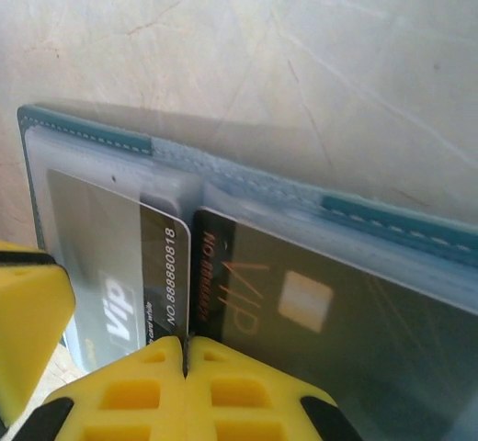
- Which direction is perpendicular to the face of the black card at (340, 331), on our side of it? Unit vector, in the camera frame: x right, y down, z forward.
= [-0.43, 0.36, -0.83]
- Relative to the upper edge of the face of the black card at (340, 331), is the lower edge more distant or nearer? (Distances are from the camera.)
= more distant
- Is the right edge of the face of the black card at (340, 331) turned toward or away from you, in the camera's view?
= toward
